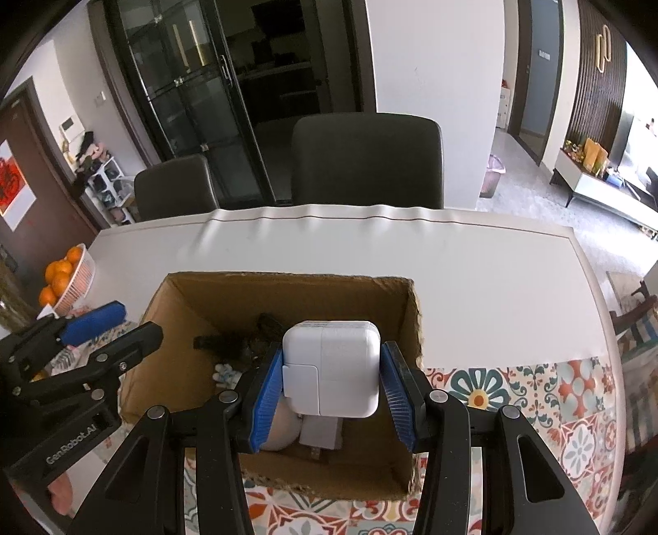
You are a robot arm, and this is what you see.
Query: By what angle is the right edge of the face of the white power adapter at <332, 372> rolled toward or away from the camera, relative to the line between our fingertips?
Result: toward by 7 deg
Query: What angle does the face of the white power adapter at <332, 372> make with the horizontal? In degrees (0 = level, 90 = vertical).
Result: 23 deg
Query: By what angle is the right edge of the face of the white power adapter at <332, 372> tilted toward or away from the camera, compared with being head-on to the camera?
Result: toward by 6 deg
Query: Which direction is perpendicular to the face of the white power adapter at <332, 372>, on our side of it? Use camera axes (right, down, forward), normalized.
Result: x=-0.12, y=-0.27, z=-0.95
